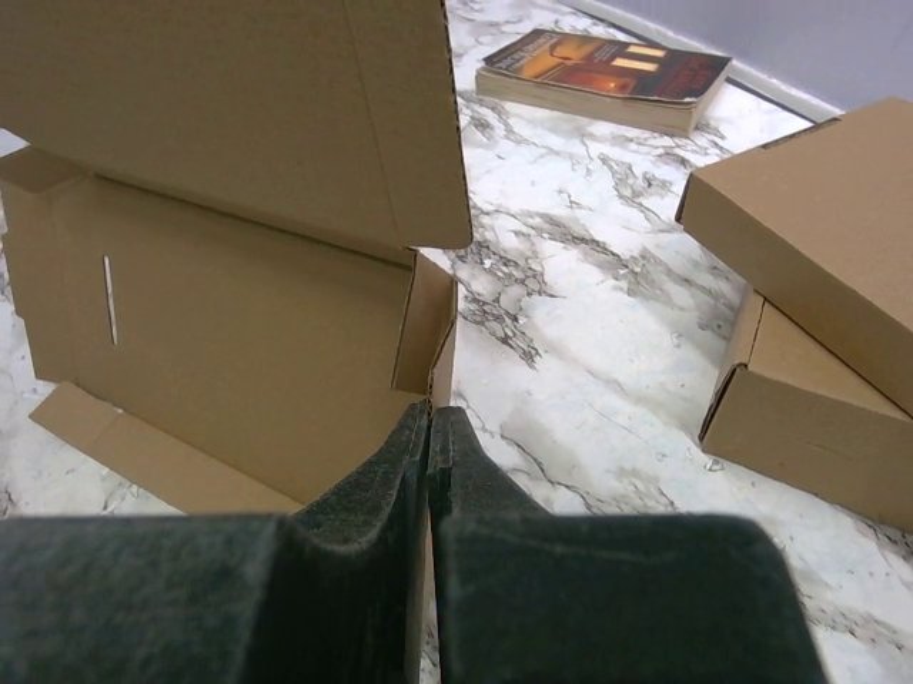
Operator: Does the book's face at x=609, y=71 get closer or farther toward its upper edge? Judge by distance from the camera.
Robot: farther
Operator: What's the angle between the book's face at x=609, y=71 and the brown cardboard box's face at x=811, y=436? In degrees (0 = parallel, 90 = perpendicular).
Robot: 89 degrees
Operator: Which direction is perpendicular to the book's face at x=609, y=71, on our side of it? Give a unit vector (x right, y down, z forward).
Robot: (-0.05, -0.69, -0.72)
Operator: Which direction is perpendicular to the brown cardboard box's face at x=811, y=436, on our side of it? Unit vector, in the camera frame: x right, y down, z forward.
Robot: (-0.52, 0.63, -0.58)
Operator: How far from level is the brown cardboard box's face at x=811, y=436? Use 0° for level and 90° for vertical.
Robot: 86 degrees
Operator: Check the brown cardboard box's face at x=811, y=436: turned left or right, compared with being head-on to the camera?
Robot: left
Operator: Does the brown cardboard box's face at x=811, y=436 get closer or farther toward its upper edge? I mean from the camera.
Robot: closer
